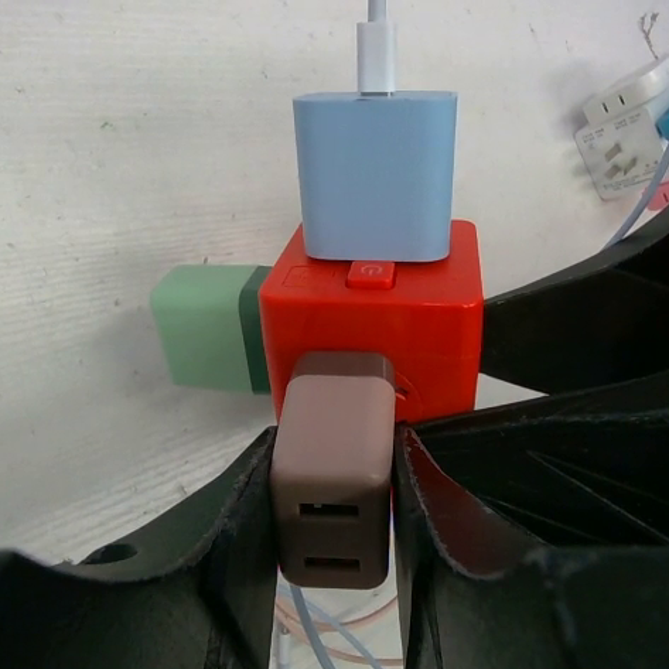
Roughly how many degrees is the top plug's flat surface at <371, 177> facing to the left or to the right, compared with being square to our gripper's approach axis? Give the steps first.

Normal (right, down, forward): (-0.15, 0.51, -0.85)
Fingers: (0.04, -0.73, 0.68)
Result: left by 6 degrees

